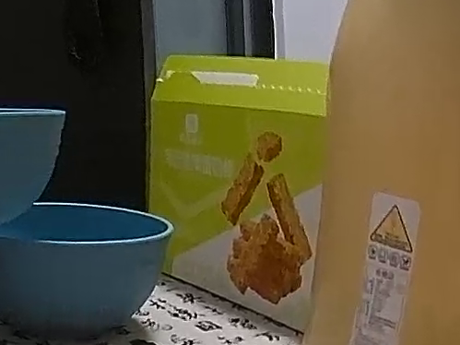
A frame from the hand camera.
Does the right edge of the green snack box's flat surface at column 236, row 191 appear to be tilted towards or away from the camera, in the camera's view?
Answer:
towards
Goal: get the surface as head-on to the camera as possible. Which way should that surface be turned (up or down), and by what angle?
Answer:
turn it 1° down
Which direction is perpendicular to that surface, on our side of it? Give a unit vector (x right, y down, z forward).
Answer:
x=-0.70, y=-0.02, z=-0.71
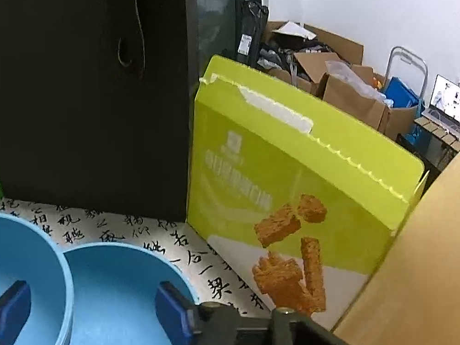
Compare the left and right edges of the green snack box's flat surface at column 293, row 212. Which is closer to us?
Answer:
right
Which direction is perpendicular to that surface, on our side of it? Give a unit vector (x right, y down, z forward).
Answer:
x=-0.73, y=0.27, z=-0.63
